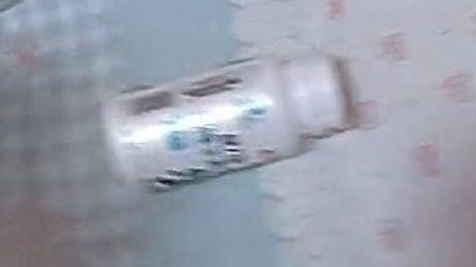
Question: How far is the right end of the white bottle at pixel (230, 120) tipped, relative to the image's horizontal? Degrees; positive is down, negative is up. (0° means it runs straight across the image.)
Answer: -16

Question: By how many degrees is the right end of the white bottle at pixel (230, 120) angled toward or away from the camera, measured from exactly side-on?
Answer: toward the camera by 2 degrees

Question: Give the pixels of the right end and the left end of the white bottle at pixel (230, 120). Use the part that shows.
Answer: (352, 86) and (109, 155)

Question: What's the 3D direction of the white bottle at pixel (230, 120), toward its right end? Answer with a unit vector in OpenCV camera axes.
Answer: [0.96, -0.27, -0.04]

